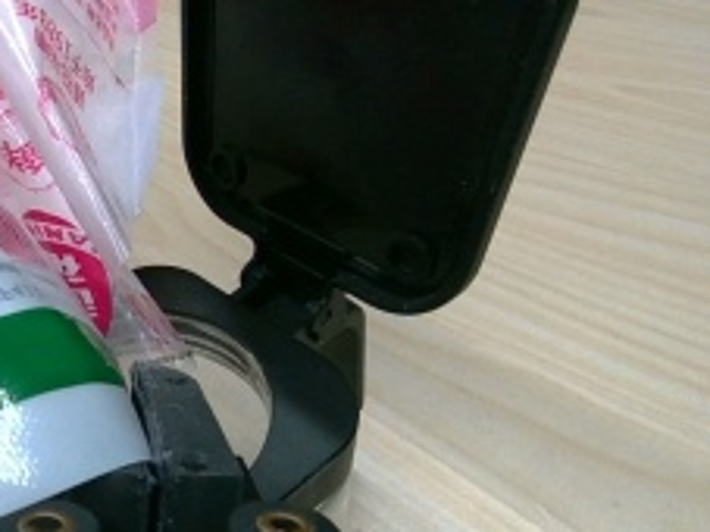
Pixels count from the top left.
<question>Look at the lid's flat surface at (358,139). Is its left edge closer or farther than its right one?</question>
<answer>farther</answer>
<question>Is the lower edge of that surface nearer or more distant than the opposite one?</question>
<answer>more distant</answer>
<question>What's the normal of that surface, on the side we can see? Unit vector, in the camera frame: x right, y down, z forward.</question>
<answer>[-0.63, 0.36, -0.69]</answer>
